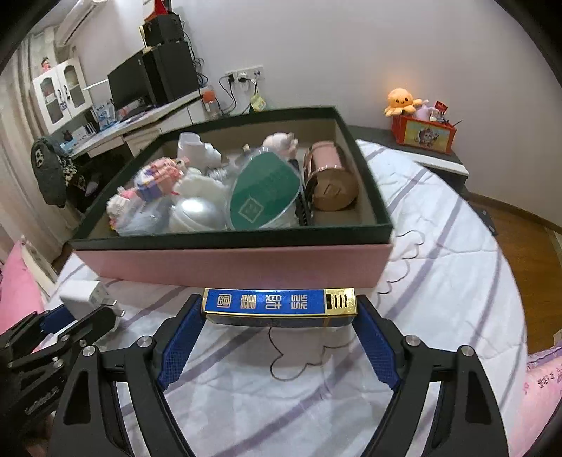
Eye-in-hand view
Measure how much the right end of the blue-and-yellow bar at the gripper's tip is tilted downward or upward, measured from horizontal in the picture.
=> down by 1 degree
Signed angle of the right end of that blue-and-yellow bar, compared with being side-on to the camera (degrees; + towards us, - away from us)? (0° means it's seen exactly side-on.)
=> 7
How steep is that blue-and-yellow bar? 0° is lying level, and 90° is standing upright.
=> 3 degrees
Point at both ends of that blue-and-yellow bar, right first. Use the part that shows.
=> (356,308) and (202,304)
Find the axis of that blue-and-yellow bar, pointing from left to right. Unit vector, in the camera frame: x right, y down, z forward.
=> x=1.00, y=-0.02, z=-0.10
